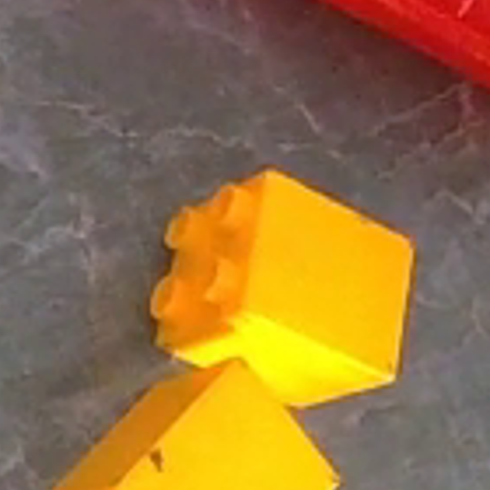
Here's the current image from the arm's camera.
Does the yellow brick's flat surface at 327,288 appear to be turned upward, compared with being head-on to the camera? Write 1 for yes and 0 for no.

1

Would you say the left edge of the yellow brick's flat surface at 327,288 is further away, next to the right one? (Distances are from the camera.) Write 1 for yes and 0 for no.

0

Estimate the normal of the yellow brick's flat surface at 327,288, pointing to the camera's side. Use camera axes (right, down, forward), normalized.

(0.57, -0.28, -0.77)

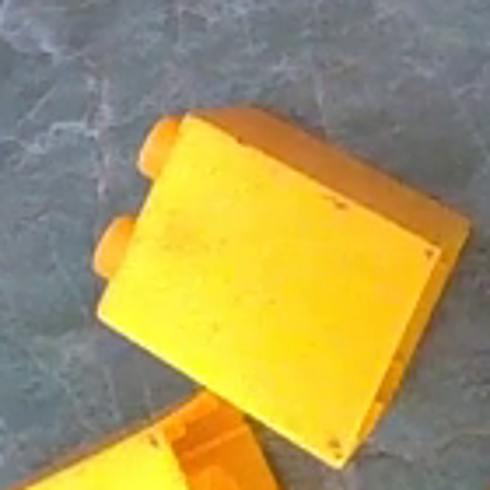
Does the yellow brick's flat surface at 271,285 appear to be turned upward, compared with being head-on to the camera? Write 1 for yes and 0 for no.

0

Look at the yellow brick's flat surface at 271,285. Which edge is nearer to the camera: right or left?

right

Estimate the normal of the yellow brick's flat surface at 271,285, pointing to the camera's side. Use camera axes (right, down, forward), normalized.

(-0.29, 0.13, -0.95)

